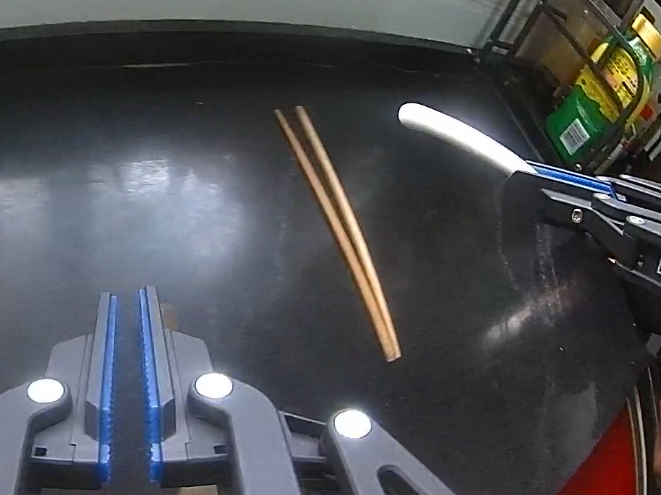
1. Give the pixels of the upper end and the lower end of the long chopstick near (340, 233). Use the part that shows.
(275, 110) and (394, 359)
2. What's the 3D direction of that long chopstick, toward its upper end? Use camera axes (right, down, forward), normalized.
[-0.42, -0.86, 0.29]
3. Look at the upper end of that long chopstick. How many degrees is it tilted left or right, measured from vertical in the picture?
left by 26 deg
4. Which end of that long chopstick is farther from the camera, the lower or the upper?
the upper end
